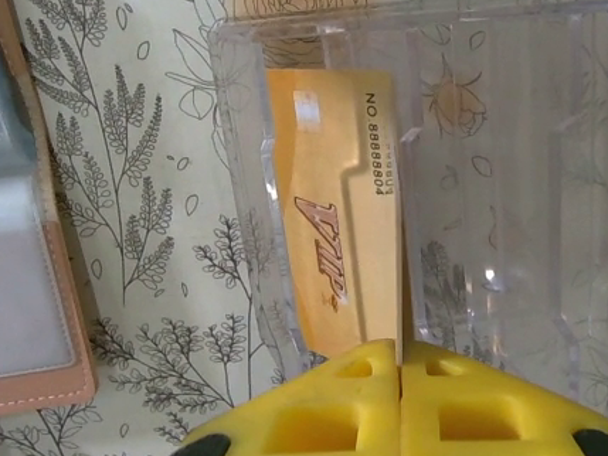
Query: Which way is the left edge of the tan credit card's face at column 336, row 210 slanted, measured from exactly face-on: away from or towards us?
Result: away from us
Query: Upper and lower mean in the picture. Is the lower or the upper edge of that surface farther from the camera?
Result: the lower edge
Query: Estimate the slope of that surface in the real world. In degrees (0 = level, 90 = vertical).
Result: 44 degrees
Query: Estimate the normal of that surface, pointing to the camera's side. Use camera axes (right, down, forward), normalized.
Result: x=-0.71, y=0.34, z=-0.61
